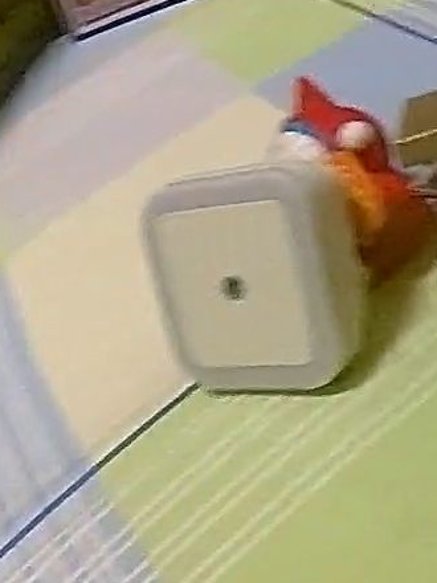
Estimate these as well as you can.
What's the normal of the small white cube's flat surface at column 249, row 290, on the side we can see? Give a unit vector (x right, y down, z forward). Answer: x=-0.57, y=0.34, z=-0.75
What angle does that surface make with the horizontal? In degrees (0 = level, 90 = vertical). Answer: 68°.
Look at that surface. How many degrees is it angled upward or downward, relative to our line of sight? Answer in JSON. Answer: {"direction": "down", "degrees": 24}
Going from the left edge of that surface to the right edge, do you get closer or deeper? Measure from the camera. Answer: Closer.
